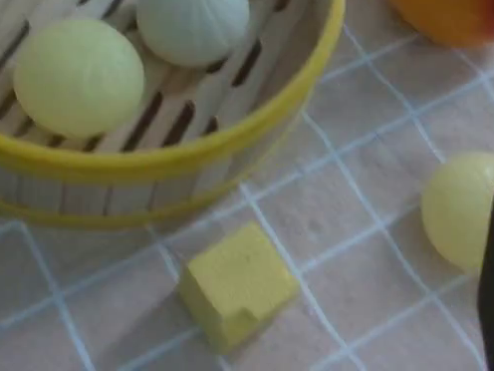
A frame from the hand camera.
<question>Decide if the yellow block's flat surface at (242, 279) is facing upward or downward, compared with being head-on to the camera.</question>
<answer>up</answer>
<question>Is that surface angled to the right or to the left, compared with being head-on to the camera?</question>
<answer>right</answer>
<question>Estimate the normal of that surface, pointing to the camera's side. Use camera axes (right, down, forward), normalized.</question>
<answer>(0.15, -0.38, -0.91)</answer>
